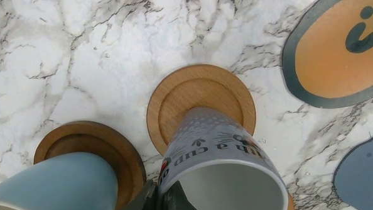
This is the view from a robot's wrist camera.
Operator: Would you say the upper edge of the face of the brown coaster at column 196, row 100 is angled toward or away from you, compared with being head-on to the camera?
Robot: Toward
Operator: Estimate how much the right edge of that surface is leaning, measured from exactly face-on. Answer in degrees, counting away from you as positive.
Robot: -1
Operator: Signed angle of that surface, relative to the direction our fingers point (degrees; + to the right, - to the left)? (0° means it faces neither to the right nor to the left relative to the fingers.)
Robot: -8
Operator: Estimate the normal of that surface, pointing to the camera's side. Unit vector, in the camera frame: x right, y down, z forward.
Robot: x=-0.06, y=0.17, z=-0.98
